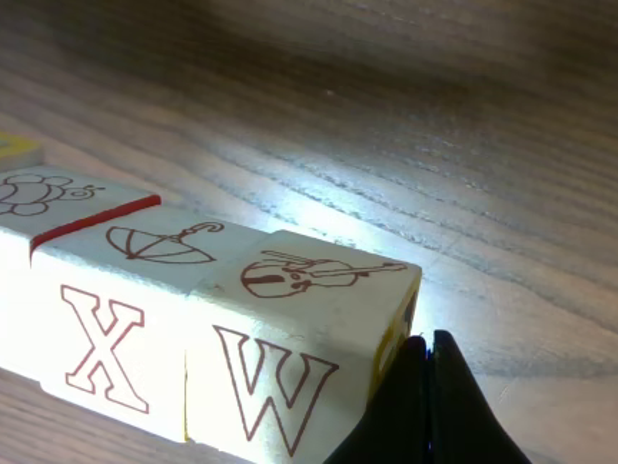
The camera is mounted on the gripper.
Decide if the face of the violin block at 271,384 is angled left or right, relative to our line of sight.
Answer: Left
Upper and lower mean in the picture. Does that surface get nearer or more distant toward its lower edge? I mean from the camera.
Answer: More distant
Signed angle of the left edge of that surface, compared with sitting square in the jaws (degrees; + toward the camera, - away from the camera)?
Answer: -12
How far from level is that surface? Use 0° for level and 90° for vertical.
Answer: 6°
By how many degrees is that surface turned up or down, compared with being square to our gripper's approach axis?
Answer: Up by 10°
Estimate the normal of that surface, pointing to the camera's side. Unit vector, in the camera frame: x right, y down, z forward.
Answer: x=-0.41, y=0.30, z=-0.86
